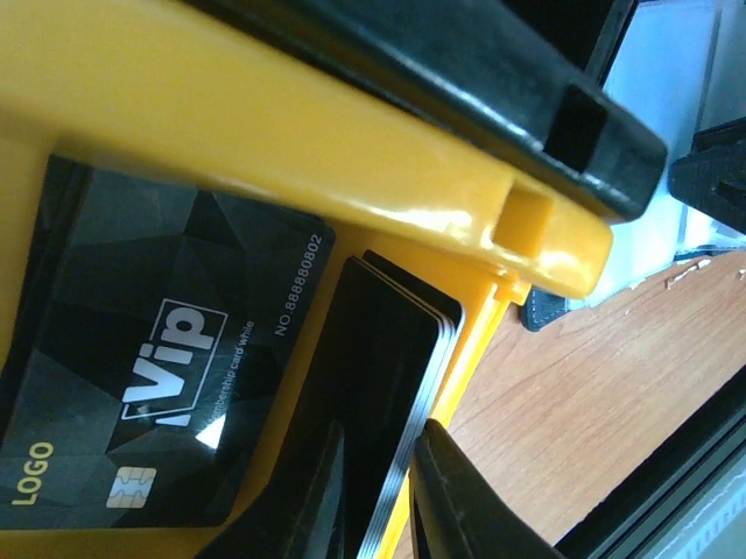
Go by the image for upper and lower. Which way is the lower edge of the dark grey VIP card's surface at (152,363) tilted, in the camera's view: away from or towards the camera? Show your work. Normal (right, down, forward): x=0.46, y=0.33, z=-0.83
Result: Away from the camera
